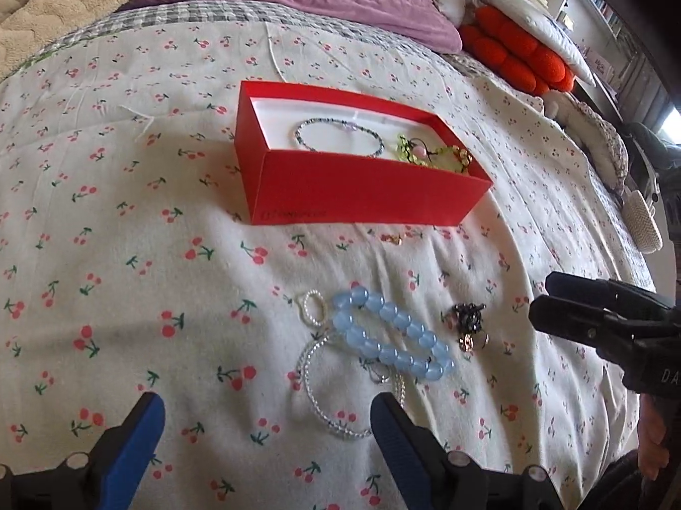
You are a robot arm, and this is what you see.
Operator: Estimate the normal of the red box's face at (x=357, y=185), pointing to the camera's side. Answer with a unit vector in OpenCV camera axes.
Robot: (0.29, 0.82, -0.50)
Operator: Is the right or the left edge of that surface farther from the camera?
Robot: the right edge
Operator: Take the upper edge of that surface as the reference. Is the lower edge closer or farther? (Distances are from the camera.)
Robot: farther
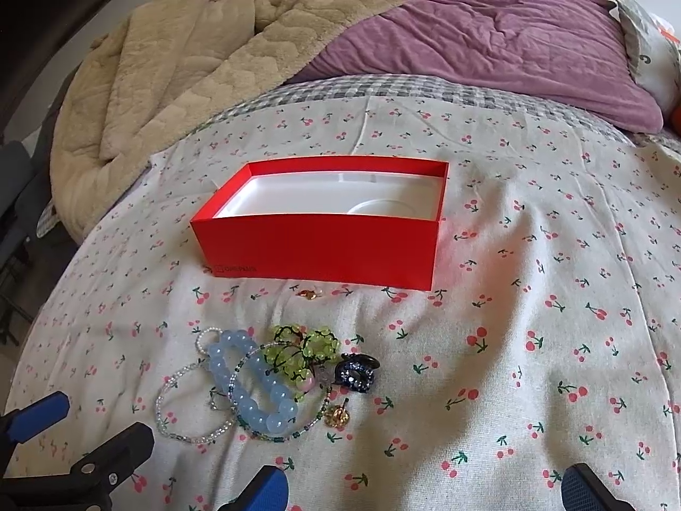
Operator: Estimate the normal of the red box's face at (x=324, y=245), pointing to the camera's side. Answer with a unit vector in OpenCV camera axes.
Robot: (-0.27, 0.63, -0.72)
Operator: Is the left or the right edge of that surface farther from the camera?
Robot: the left edge
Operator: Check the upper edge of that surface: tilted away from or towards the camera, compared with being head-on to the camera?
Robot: towards the camera
